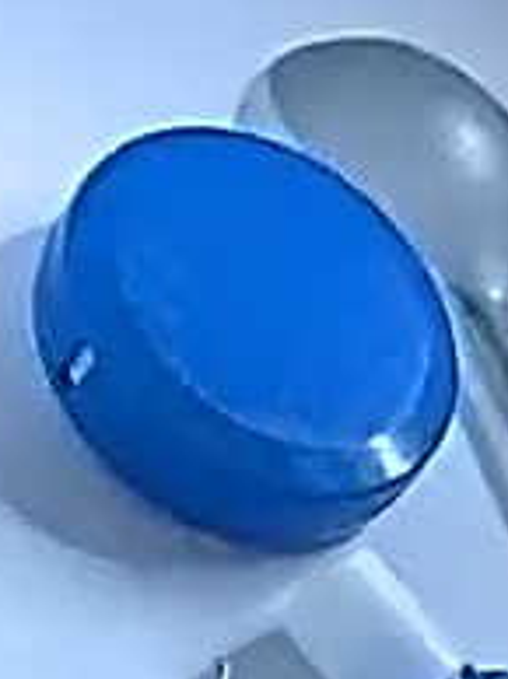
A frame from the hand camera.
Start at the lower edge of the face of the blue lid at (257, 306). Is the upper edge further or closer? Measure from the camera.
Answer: further
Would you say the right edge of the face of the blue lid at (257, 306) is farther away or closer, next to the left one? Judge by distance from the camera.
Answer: farther away
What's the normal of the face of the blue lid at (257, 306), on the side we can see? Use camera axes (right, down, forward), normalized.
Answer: x=0.42, y=-0.56, z=-0.71
